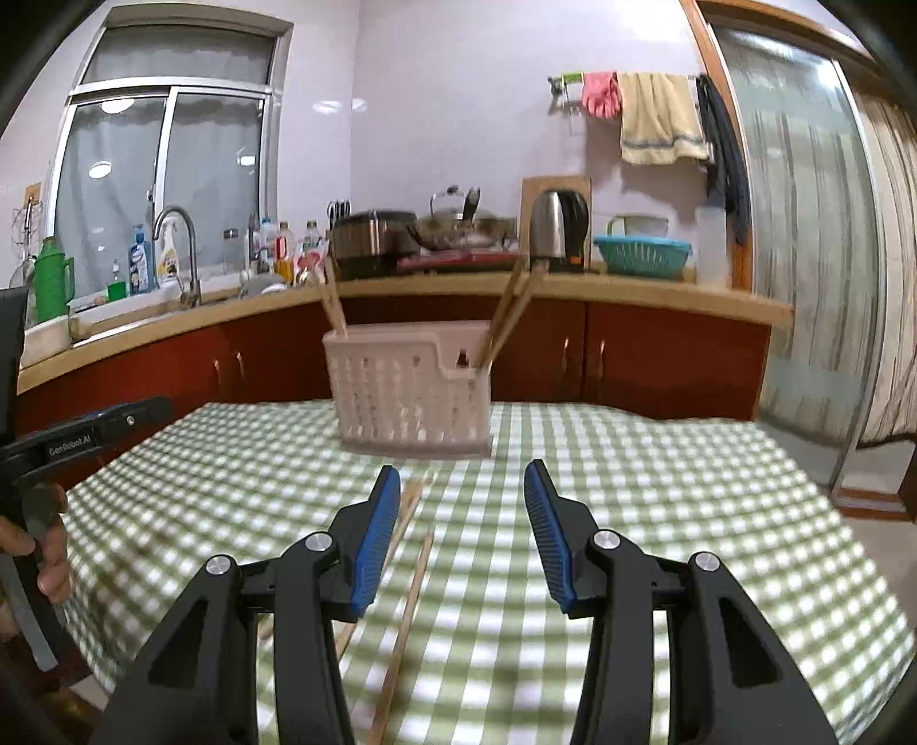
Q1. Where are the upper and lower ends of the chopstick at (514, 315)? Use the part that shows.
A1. (544, 262) and (483, 369)

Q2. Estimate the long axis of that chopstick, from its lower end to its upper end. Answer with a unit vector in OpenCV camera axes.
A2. x=0.35, y=-0.69, z=-0.64

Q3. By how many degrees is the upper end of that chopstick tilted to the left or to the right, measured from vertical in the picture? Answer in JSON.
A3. {"direction": "right", "degrees": 30}

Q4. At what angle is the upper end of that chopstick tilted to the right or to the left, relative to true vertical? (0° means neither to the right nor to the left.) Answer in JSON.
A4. {"direction": "right", "degrees": 28}

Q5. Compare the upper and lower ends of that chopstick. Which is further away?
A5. Lower

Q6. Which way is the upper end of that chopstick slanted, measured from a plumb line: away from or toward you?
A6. Toward

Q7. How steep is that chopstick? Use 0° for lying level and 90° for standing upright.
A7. 56 degrees

